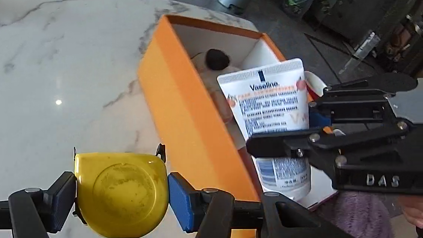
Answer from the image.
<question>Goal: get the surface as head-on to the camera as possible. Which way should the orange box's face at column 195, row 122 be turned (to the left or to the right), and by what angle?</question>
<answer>Turn it 52 deg right.</answer>
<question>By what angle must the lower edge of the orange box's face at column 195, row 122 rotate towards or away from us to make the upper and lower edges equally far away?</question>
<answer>Turn it 6 deg towards us.</answer>
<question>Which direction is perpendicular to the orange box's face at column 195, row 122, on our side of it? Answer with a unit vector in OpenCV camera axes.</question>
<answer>(-0.75, 0.06, -0.65)</answer>
